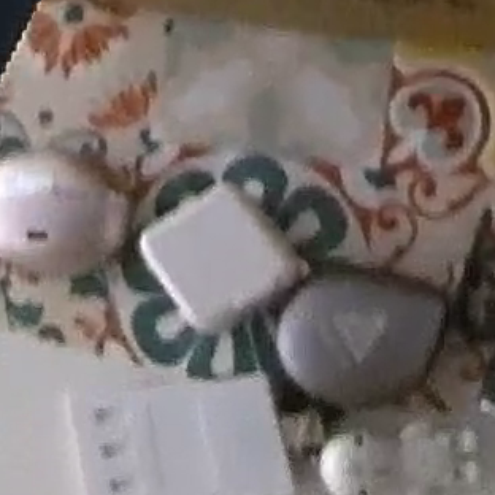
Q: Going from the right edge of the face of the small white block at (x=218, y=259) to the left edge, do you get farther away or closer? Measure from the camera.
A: Farther away.
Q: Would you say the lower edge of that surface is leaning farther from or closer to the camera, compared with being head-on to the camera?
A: Closer to the camera.
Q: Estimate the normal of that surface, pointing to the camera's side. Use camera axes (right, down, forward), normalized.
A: [-0.24, -0.16, -0.96]
